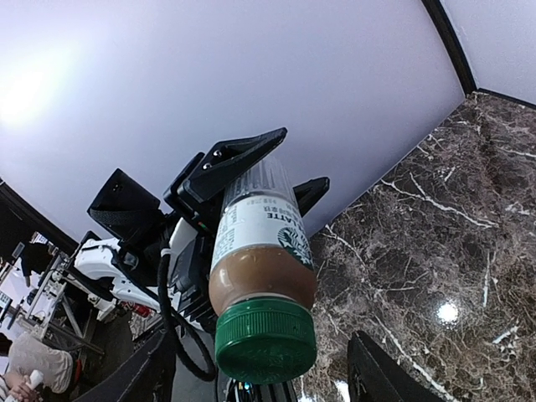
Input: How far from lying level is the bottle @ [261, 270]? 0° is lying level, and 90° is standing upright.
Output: 0 deg.
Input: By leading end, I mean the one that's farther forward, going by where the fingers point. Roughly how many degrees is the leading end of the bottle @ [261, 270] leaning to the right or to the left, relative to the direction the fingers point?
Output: 1 deg to the left.
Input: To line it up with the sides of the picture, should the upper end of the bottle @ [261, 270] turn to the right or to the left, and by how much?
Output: Turn it 1 deg to the right.
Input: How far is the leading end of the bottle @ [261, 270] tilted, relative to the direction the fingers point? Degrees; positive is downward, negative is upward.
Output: -11
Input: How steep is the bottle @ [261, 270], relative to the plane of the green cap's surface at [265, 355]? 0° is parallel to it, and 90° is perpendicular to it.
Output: 76 deg.
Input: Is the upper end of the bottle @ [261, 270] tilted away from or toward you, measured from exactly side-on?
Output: Away from me.
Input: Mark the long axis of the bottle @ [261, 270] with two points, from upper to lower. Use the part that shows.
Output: [258, 157] and [263, 383]
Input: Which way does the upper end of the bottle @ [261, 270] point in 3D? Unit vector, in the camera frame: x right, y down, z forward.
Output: (-0.04, -0.59, 0.81)
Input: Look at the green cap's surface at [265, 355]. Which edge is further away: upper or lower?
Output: The lower edge.
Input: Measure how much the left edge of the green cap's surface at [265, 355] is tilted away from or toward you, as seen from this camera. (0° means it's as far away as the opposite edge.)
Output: 0 deg.
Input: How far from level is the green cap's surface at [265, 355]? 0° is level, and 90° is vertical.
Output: 79 deg.
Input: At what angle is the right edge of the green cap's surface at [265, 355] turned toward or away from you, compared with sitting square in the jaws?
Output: 0 deg.
